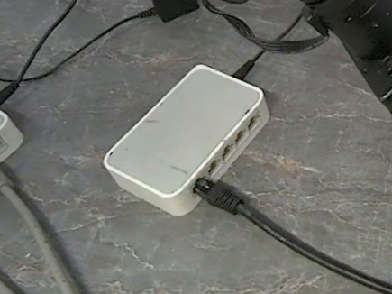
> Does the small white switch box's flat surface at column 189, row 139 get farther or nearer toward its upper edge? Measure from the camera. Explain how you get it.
Normal (right, down, forward): x=-0.31, y=-0.63, z=-0.71
Result: Farther
